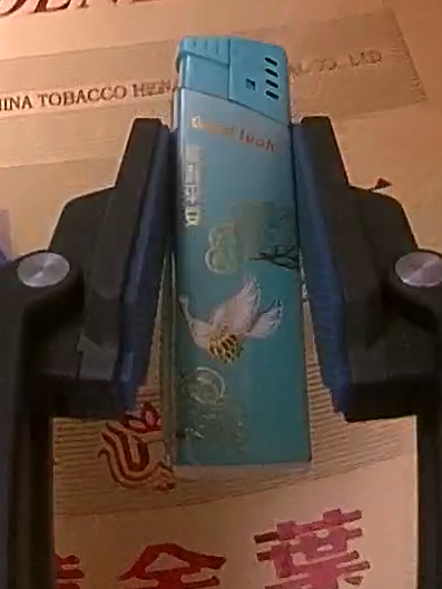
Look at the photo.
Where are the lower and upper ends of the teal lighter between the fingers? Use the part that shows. [235, 470] and [236, 37]
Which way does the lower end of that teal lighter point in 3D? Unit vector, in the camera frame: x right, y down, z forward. [-0.01, 0.99, -0.11]
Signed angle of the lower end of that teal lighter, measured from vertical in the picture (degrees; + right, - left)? 0
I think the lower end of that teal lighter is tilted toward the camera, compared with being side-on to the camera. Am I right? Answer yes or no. Yes.
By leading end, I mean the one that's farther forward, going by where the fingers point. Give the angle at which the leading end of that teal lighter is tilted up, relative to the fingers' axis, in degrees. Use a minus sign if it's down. 40
